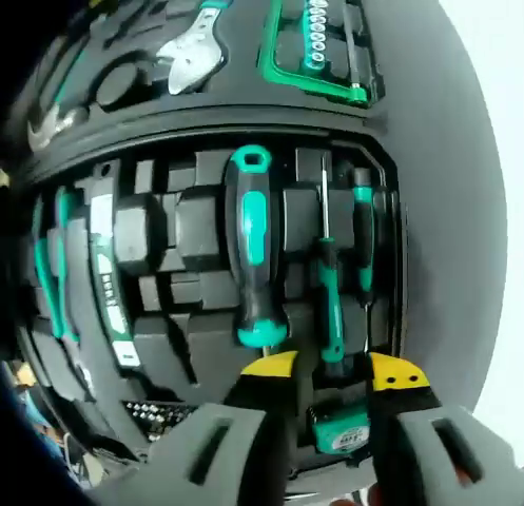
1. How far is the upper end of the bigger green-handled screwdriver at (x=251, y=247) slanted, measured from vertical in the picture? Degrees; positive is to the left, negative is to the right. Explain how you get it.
Ends: upper (x=247, y=145); lower (x=266, y=348)
Result: 6
